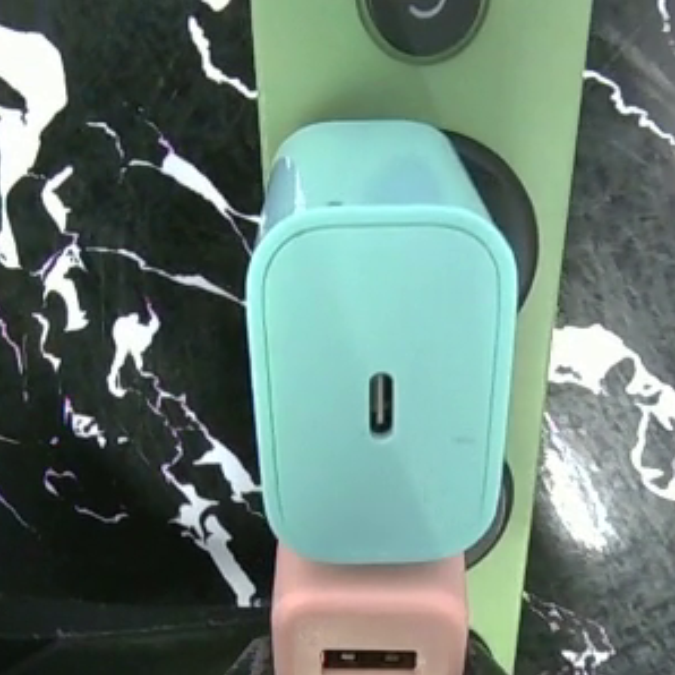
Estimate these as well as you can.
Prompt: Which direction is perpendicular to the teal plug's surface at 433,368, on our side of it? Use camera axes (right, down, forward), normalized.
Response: [-0.01, 0.29, -0.96]

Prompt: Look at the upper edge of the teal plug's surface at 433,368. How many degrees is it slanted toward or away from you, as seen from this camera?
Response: toward me by 19 degrees

